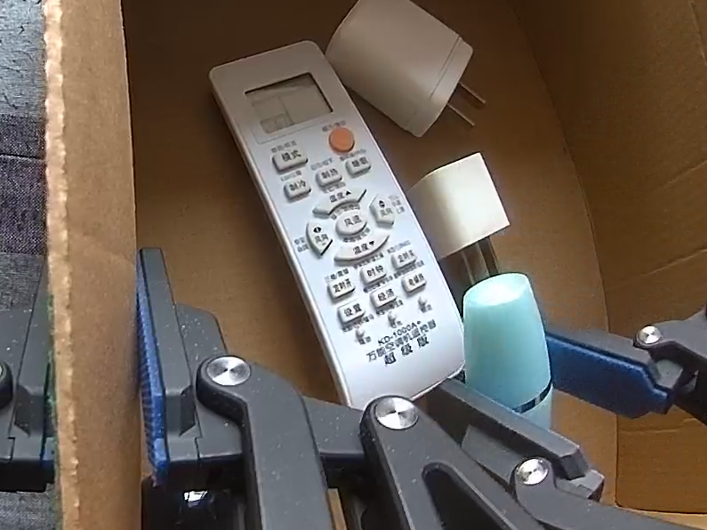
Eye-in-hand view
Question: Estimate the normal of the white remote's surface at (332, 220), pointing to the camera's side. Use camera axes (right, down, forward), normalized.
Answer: [0.29, -0.27, -0.92]

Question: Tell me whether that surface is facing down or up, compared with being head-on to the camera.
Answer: Up

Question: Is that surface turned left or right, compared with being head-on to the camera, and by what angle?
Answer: Right by 15 degrees

